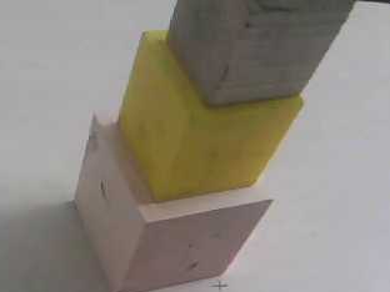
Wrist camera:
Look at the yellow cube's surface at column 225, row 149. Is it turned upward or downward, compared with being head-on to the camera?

down

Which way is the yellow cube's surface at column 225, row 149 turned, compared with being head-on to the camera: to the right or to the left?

right

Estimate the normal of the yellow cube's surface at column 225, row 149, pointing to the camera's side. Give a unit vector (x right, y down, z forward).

x=0.41, y=0.72, z=-0.56

